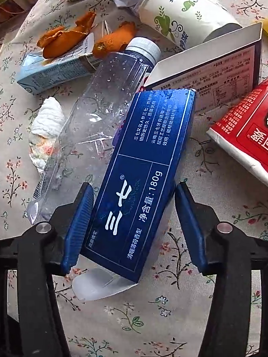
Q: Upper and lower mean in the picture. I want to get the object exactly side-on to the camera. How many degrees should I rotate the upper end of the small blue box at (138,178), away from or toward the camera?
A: Turn it toward the camera by 6°
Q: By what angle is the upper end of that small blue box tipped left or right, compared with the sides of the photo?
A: Right by 18°
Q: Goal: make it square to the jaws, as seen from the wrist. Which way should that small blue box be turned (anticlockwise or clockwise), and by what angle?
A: Turn it anticlockwise by 20°
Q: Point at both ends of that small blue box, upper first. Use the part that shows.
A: (167,82) and (106,273)
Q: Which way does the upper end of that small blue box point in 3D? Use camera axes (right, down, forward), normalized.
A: [0.30, -0.95, 0.08]
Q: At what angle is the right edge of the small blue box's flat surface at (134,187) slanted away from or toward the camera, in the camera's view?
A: Toward by 22°
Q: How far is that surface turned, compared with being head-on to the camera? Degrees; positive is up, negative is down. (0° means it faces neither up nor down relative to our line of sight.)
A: 10
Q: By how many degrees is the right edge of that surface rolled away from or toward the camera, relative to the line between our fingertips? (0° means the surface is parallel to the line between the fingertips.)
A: Toward by 22°
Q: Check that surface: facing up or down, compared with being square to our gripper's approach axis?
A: Up
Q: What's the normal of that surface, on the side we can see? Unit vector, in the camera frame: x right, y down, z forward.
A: [-0.38, -0.19, -0.91]
